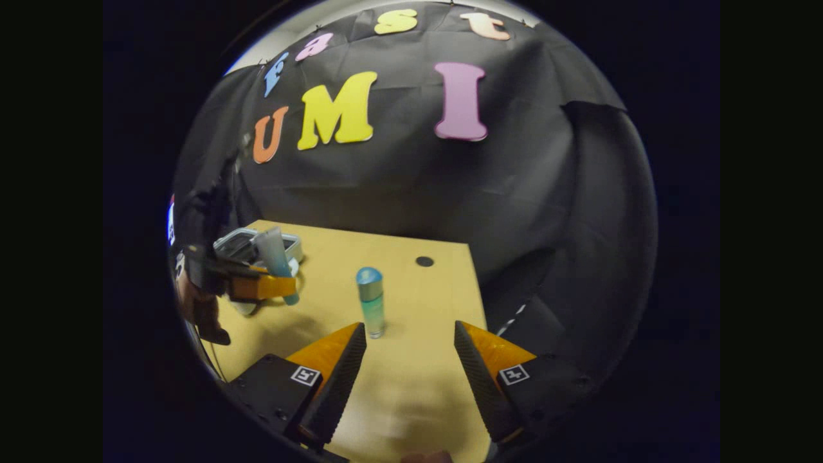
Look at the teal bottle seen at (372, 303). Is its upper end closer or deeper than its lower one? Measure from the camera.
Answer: closer
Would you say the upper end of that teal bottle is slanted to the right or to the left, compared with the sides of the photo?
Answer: to the left
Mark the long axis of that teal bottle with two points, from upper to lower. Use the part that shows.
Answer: (367, 266) and (378, 338)
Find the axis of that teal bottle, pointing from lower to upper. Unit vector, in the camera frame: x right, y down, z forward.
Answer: x=0.03, y=-0.91, z=-0.41
